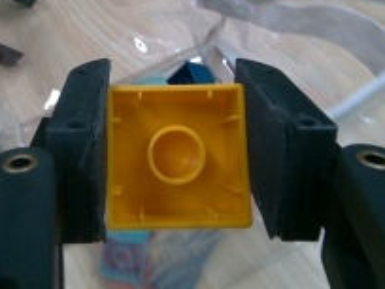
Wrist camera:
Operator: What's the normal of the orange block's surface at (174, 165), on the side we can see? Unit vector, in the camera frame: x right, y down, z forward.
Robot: x=0.10, y=0.07, z=-0.99
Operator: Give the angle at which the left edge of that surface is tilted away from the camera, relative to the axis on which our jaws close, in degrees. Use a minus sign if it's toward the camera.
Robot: 2
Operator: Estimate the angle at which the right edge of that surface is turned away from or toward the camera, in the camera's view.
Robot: 4 degrees away
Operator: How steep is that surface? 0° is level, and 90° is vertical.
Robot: 27 degrees
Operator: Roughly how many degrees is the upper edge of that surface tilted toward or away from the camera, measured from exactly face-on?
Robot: 7 degrees toward
